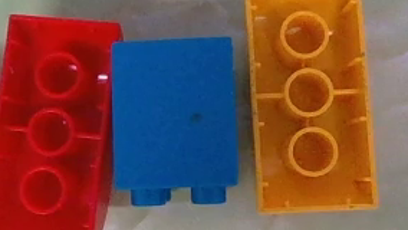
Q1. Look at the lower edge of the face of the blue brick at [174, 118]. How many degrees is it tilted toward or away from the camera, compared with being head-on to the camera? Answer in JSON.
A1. {"direction": "toward", "degrees": 5}

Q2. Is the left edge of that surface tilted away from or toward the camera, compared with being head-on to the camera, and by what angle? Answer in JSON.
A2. {"direction": "away", "degrees": 5}

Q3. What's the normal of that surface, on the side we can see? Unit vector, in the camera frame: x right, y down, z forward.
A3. (-0.03, -0.09, -1.00)

